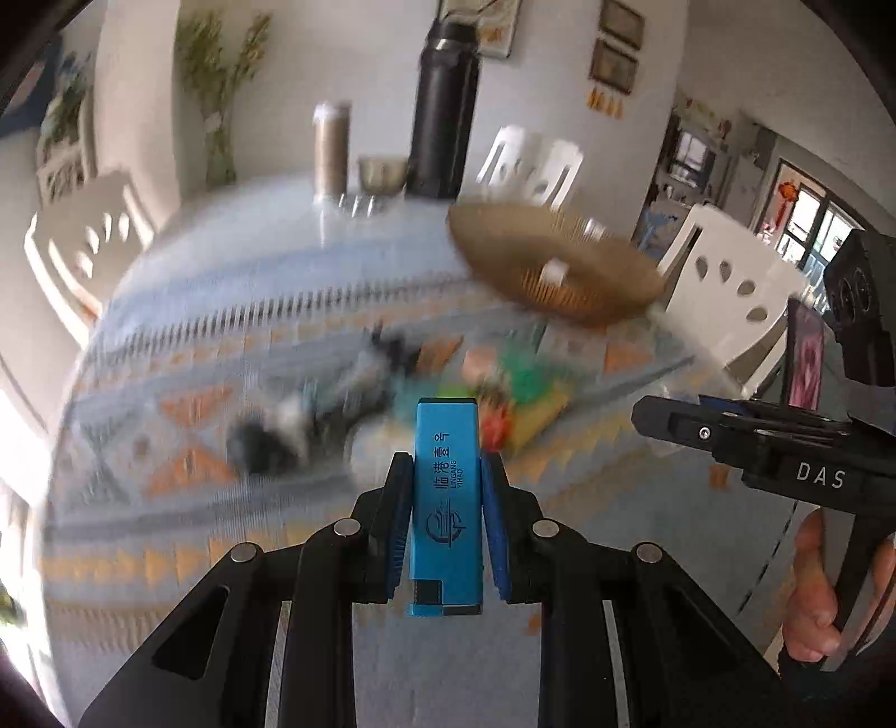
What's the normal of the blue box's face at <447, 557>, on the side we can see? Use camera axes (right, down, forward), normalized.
(0.03, -0.57, -0.82)

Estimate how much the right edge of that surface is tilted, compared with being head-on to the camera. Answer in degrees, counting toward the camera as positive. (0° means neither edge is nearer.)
-1

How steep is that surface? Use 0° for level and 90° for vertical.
14 degrees

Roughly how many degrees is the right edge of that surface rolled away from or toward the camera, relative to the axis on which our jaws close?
0 degrees

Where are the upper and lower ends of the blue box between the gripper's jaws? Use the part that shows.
<449, 398> and <448, 616>

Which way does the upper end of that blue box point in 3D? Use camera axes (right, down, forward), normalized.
(0.00, -0.78, 0.62)

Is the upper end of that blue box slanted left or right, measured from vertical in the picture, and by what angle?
0 degrees

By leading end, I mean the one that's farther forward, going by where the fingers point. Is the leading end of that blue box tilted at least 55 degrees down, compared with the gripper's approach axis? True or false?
False

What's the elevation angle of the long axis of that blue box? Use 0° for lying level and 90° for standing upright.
8 degrees

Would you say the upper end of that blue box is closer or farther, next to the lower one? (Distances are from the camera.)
Farther

